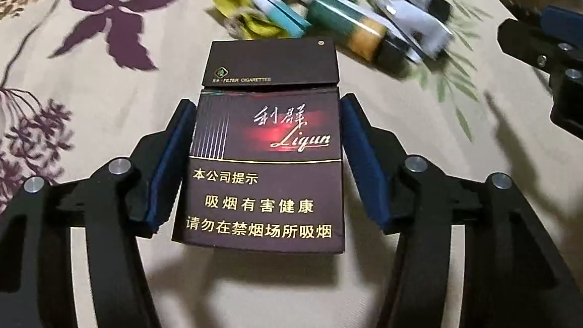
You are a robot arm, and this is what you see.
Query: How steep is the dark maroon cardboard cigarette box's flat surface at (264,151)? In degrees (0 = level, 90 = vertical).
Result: 5°
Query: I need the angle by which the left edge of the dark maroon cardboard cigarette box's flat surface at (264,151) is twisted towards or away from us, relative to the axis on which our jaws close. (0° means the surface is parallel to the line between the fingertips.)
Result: 6° away
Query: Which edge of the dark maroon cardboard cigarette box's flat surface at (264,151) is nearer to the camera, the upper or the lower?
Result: lower
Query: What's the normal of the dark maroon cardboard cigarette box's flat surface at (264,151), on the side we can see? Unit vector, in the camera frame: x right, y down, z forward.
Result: x=-0.02, y=-0.29, z=-0.96
